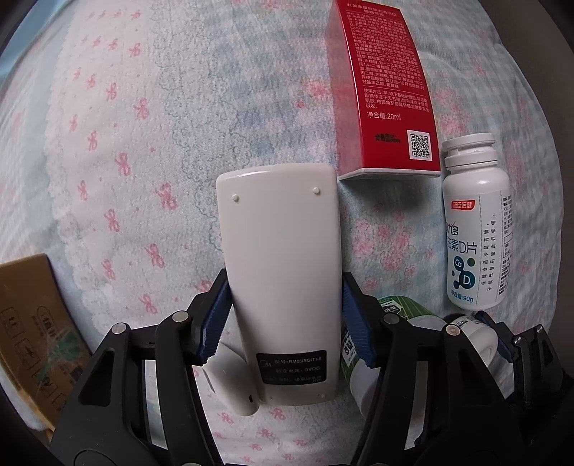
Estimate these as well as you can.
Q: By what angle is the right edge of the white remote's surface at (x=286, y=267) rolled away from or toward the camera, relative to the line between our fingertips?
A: 2 degrees toward the camera
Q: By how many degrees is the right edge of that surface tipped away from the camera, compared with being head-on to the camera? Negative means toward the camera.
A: -1
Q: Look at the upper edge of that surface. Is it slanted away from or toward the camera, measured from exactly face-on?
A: toward the camera
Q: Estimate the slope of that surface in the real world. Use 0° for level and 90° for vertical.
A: 5 degrees
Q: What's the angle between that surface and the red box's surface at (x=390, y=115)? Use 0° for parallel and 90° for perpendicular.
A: 1 degree
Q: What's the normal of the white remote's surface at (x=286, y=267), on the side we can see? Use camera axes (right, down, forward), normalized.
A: [-0.02, 0.15, -0.99]
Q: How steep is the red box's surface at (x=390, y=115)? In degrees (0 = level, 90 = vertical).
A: 4 degrees
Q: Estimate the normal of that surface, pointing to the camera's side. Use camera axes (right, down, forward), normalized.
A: [0.00, 0.15, -0.99]
